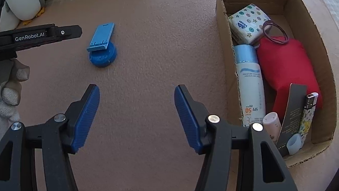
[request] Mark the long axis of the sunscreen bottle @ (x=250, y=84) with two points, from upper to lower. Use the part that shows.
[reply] (x=242, y=43) and (x=252, y=125)
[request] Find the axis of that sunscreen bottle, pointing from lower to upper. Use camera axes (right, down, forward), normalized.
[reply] x=0.08, y=-0.95, z=0.29
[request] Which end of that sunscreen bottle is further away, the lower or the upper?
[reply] The upper end.
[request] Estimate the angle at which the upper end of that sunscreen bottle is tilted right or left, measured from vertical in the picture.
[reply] Left by 7°.
